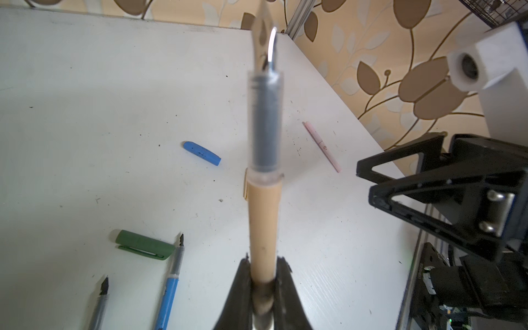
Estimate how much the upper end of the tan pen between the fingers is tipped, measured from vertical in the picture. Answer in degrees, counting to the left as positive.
0

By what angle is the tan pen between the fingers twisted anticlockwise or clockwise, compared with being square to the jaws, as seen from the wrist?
0°

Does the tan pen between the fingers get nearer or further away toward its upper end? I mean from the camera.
nearer

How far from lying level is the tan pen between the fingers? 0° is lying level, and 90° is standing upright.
48°

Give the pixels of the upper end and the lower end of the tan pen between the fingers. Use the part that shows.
(264, 0) and (263, 329)

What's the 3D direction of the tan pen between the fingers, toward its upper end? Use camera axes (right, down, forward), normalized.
x=0.00, y=-0.92, z=-0.39

